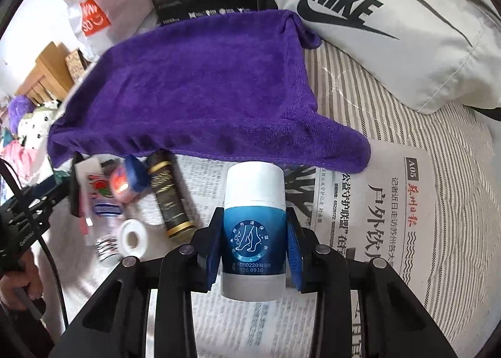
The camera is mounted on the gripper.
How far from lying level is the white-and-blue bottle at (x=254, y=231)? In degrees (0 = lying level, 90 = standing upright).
1 degree.
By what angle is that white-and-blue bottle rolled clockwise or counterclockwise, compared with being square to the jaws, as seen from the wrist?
0 degrees.
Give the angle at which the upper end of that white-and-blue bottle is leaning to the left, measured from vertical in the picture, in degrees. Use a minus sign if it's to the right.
0
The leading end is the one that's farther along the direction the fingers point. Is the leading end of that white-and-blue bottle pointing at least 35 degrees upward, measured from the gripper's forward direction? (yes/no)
Yes.
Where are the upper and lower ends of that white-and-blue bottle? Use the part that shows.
(x=254, y=161) and (x=254, y=301)
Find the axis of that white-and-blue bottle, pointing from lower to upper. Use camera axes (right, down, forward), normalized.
(0.01, -0.94, 0.35)
